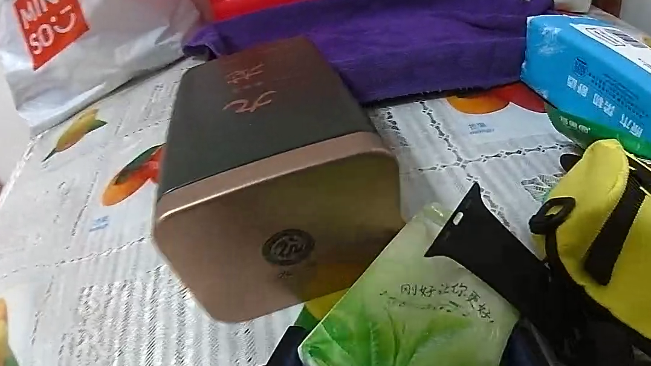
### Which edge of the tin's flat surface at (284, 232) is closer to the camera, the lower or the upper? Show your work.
Normal (right, down, forward): (0.25, 0.56, -0.79)
Result: Upper

